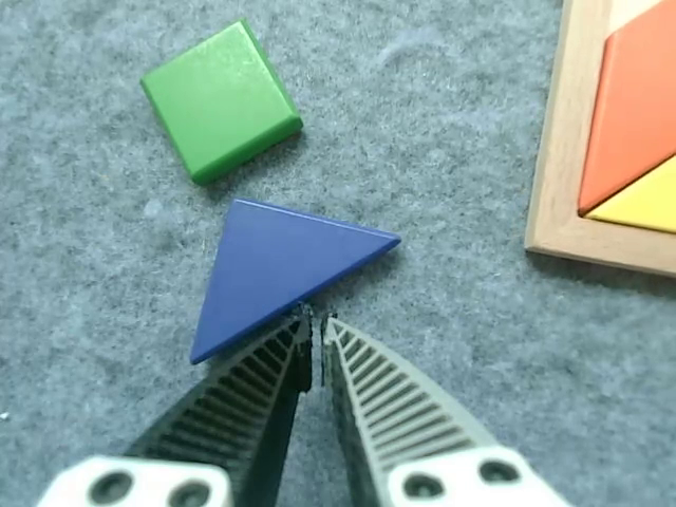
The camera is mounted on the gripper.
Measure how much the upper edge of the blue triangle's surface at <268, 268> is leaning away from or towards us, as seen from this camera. Away from us by 5°
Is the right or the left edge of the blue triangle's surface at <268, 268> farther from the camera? The left edge
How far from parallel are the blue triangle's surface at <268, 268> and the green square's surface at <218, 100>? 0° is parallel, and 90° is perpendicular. 0°
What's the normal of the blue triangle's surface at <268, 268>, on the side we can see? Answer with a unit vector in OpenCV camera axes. x=-0.09, y=-0.11, z=-0.99
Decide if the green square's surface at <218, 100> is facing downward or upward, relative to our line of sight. Upward
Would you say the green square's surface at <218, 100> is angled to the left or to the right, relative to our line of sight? To the left
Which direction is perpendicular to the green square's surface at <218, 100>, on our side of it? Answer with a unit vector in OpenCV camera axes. x=-0.09, y=-0.11, z=-0.99
